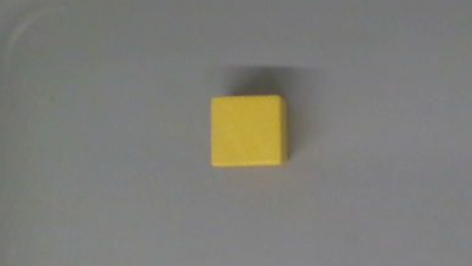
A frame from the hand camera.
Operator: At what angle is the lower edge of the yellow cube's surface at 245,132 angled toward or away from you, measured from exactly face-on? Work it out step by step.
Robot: Normal (right, down, forward): x=-0.16, y=0.00, z=-0.99
Result: 0°
